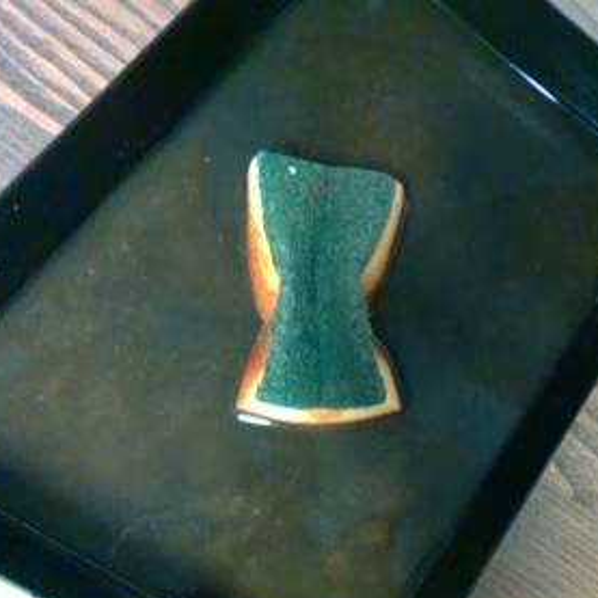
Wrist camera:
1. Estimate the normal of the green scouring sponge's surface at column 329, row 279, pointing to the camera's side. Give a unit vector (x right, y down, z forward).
[0.02, -0.23, -0.97]
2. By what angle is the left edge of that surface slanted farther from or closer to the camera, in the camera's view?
3 degrees closer
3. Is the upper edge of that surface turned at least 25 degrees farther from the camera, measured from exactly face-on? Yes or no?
No
